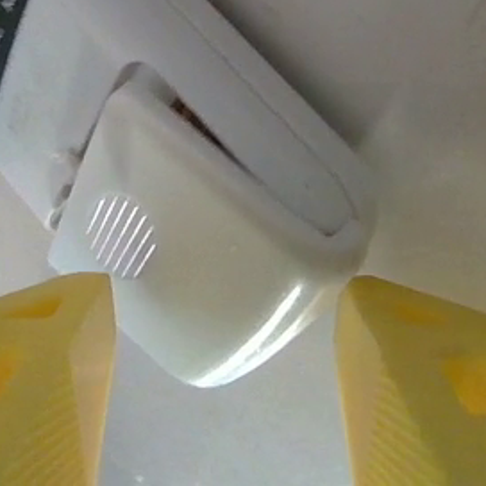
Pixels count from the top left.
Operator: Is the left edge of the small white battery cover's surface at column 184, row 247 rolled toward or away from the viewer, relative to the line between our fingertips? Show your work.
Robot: Normal (right, down, forward): (-0.59, 0.52, -0.62)
Line between the fingertips: (1.00, 0.00, 0.03)
Result: Away from the viewer
